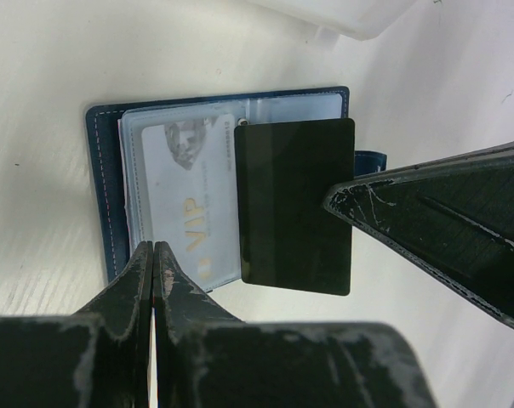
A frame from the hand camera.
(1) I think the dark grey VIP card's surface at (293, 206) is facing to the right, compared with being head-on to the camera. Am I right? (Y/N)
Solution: N
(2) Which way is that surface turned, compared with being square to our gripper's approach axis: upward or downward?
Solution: Upward
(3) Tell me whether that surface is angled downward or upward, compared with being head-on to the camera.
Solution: Downward
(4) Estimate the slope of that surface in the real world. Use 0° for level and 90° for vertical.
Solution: 54°
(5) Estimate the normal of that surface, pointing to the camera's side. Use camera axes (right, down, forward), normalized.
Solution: (-0.22, 0.23, -0.95)
